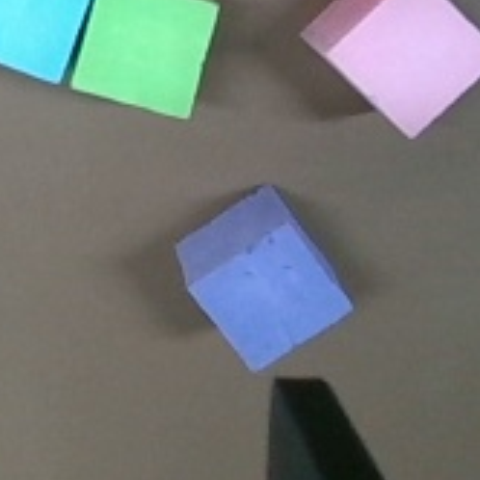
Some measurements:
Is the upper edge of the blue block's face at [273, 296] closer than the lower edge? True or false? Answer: True.
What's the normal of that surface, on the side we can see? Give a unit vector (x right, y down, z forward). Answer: [0.13, 0.35, -0.93]
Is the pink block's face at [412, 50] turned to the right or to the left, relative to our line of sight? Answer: To the right.
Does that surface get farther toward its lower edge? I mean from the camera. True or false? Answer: True.
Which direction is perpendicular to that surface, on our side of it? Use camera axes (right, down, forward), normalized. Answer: [0.14, 0.34, -0.93]
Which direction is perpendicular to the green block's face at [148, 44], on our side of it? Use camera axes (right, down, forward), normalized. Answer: [0.15, 0.35, -0.92]
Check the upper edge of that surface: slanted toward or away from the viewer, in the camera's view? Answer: Toward the viewer.
